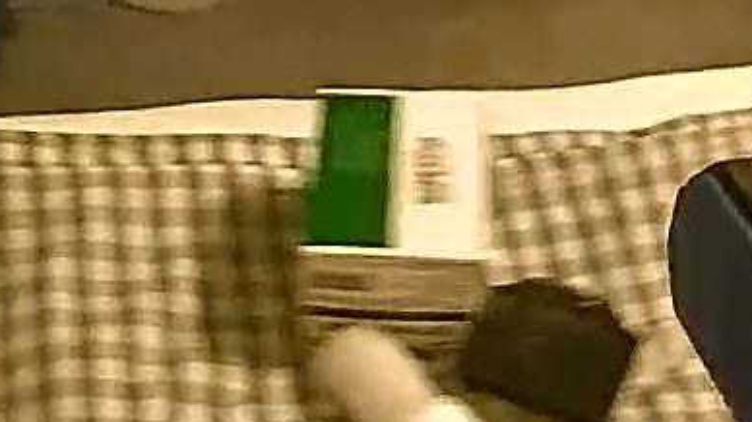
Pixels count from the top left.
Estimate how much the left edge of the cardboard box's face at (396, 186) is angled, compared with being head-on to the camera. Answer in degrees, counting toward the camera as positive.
5

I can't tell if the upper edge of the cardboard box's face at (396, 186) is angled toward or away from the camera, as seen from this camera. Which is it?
Away from the camera.

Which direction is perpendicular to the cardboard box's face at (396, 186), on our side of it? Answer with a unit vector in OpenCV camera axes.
[0.06, -0.57, -0.82]

